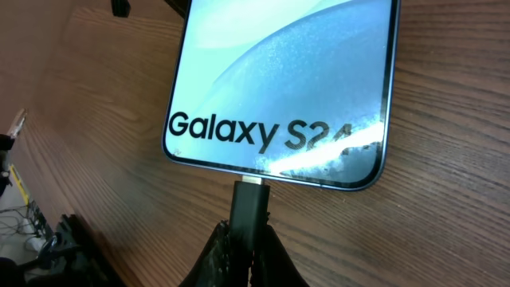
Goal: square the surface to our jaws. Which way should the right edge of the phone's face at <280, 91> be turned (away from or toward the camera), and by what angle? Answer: Turn it away from the camera by 19 deg.
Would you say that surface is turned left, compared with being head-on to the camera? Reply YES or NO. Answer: YES
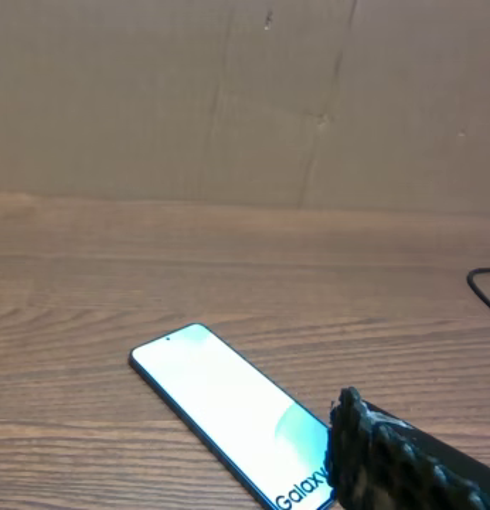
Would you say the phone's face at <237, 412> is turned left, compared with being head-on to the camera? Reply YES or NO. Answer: NO
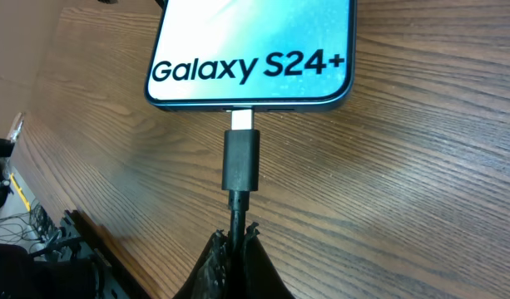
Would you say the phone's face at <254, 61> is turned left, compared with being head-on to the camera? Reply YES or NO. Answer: YES
